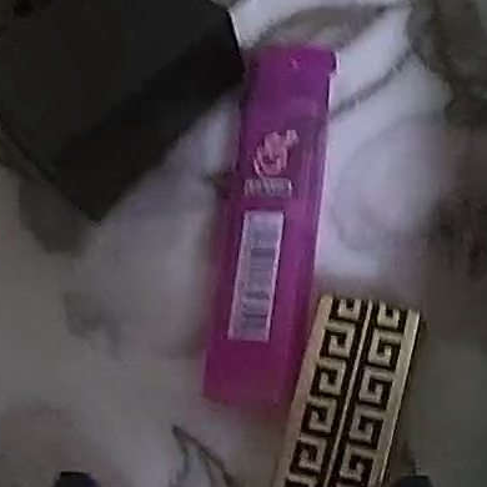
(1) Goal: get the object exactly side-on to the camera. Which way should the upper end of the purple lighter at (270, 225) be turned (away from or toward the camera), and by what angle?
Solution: turn it toward the camera by 21°
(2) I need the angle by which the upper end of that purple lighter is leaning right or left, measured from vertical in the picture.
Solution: right by 7°
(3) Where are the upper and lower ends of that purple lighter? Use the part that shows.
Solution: (293, 44) and (246, 407)
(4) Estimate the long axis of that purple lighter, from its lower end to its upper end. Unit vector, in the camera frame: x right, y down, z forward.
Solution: x=0.13, y=-0.94, z=0.32
